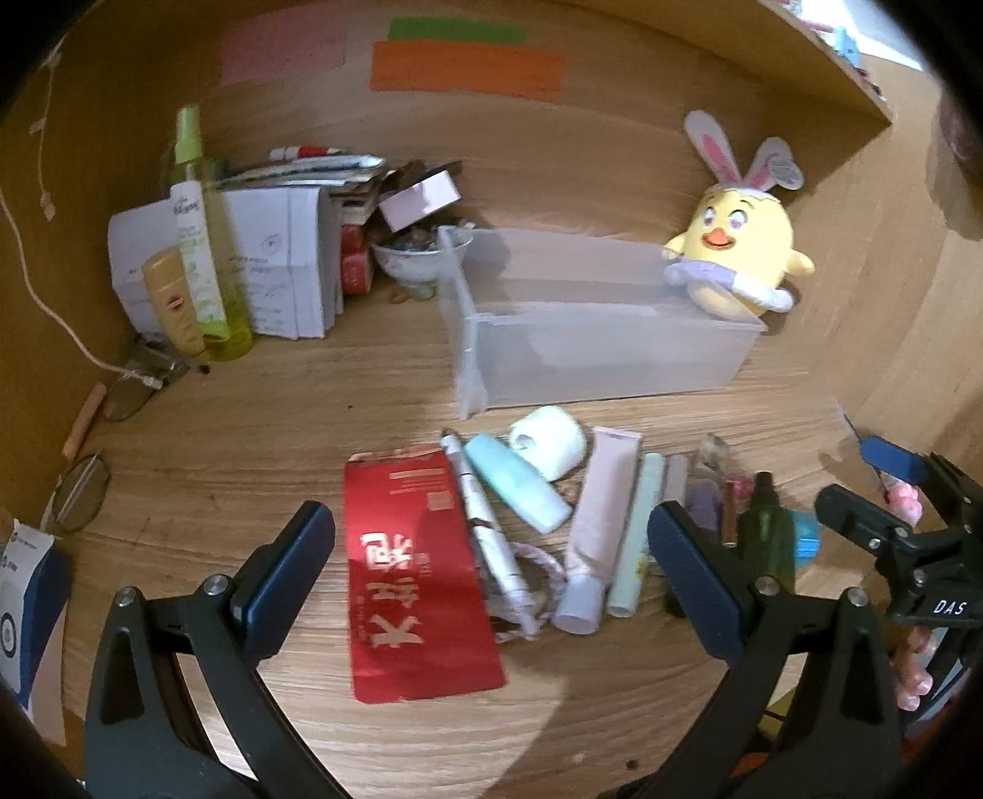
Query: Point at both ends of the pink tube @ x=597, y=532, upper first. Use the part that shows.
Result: x=621, y=430 and x=567, y=633
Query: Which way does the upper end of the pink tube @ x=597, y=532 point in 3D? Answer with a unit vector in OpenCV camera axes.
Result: [0.38, -0.51, 0.77]
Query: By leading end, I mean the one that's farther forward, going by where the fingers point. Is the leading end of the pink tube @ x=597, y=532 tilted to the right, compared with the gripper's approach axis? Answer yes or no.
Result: yes
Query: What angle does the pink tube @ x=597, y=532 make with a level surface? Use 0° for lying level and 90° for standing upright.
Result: 6°
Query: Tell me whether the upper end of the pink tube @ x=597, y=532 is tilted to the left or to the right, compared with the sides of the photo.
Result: right
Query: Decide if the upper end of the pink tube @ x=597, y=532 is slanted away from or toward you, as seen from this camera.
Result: away
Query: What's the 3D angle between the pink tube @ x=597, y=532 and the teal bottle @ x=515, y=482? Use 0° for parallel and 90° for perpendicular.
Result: 63°
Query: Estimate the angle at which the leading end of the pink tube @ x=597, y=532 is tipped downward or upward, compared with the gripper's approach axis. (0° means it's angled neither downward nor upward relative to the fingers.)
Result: up by 18°
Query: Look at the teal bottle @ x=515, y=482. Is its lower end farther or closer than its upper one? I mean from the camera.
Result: closer
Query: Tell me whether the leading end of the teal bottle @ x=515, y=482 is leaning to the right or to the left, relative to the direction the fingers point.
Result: left
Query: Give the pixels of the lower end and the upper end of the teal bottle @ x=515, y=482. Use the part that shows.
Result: x=560, y=527 and x=472, y=436
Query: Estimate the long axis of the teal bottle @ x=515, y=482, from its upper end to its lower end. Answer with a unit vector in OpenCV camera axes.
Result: [0.63, 0.59, -0.51]
